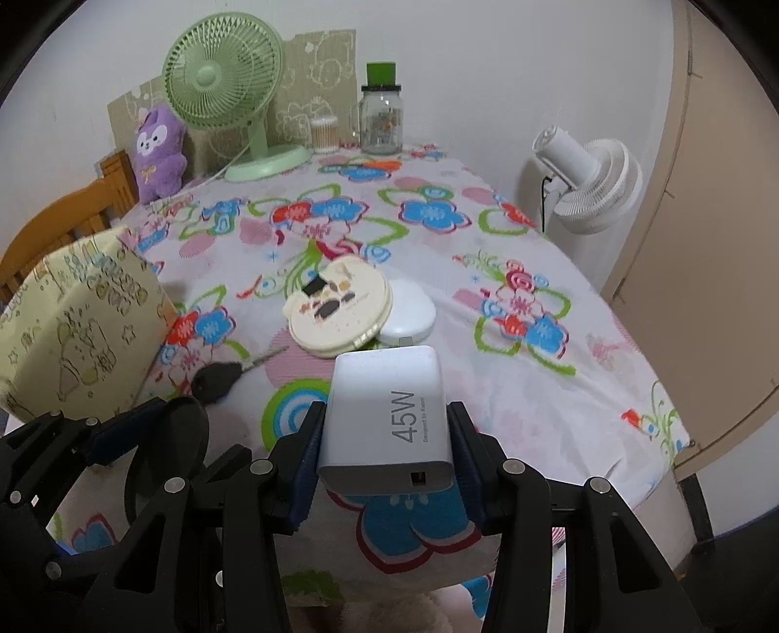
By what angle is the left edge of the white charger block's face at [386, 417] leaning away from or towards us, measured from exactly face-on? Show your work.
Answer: Normal (right, down, forward): [-0.10, -0.79, -0.60]
Result: away by 7 degrees
